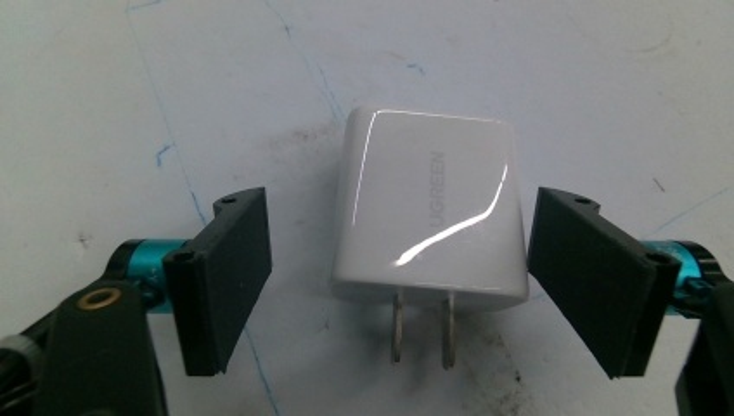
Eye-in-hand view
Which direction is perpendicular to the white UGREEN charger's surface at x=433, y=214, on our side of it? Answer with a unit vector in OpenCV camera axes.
x=0.06, y=-0.39, z=-0.92

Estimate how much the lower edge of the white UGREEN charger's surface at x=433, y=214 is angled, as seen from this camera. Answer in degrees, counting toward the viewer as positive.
23

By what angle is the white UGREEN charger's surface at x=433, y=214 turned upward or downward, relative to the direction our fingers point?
Upward by 41°

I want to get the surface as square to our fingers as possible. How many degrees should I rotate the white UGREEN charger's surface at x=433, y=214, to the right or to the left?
Turn it to the left by 5°

